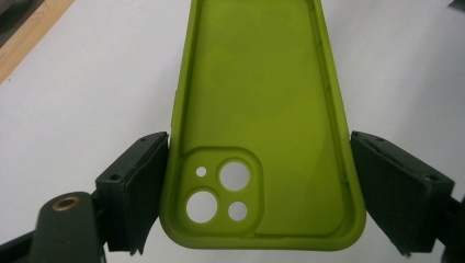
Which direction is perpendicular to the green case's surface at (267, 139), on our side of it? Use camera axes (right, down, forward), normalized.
x=-0.02, y=-0.43, z=-0.90
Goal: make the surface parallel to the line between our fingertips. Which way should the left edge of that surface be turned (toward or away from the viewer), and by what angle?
turn it toward the viewer by 1 degree
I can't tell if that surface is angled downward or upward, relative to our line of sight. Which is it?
upward
